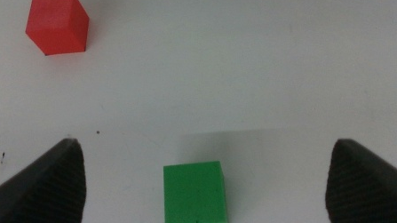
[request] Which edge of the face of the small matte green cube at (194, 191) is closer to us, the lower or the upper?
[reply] The lower edge.
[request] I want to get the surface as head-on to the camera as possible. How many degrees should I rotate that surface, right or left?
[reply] Turn it right by 5°.
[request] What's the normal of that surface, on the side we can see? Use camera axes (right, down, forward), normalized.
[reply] (-0.07, -0.37, -0.93)
